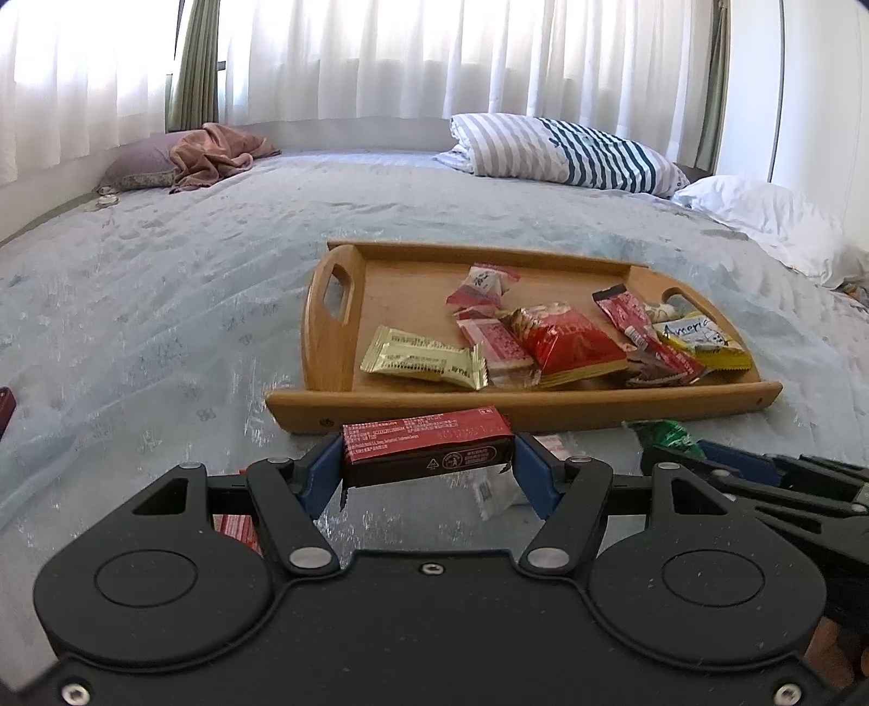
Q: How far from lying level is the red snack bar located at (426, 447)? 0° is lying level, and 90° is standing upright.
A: 2 degrees
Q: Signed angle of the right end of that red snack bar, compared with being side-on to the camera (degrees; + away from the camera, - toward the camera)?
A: 18
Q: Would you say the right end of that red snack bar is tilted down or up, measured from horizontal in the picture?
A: up
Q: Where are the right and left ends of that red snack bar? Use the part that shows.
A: (511, 429) and (340, 462)
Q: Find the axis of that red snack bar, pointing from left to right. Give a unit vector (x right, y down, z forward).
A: x=0.93, y=-0.11, z=0.35
